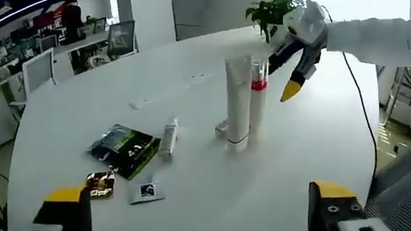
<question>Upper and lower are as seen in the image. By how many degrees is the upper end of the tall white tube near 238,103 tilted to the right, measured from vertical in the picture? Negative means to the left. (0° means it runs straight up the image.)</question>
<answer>1</answer>
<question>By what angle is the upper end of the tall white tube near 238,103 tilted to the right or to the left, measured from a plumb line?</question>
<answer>0 deg</answer>
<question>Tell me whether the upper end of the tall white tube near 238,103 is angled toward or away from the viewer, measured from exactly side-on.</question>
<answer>Toward the viewer</answer>
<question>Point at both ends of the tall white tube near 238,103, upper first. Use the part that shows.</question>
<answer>239,55 and 236,151</answer>
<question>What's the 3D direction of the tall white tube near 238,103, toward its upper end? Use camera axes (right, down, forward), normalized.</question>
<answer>(-0.06, -0.83, -0.55)</answer>
